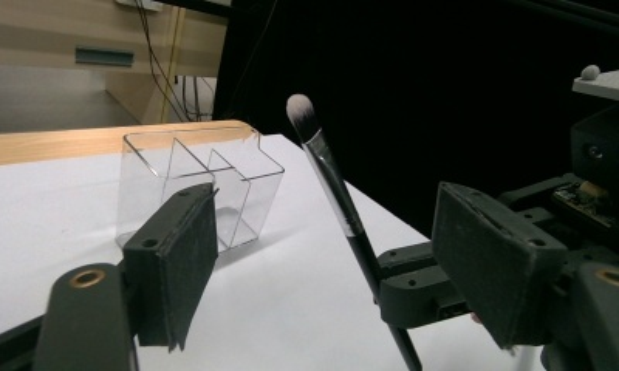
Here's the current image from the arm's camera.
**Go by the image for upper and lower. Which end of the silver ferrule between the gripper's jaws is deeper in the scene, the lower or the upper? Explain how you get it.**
Ends: upper x=309, y=135; lower x=357, y=235
Axis, lower to upper (right, down, forward): [-0.41, -0.80, -0.43]
Result: lower

